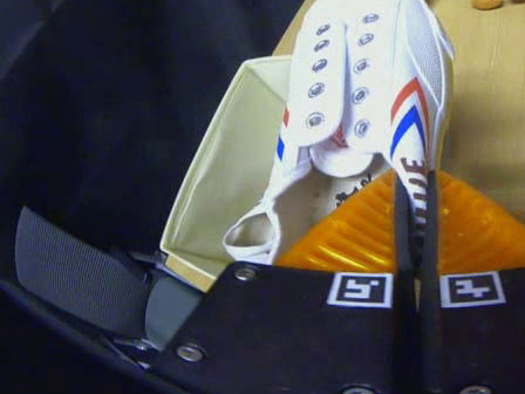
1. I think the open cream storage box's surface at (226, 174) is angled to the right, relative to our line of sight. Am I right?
yes
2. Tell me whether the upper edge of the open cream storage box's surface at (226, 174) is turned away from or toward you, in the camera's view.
toward me
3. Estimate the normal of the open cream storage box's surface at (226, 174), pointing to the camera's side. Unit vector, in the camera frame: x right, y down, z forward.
(0.60, 0.17, -0.78)
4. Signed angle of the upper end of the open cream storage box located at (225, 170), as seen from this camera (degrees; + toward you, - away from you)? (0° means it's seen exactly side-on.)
-6
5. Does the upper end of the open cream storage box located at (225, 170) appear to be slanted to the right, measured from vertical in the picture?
yes
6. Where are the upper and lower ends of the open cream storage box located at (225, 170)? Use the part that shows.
(280, 55) and (185, 284)
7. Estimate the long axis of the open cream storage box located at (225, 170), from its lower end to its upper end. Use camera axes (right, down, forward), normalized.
(0.33, -0.94, 0.05)
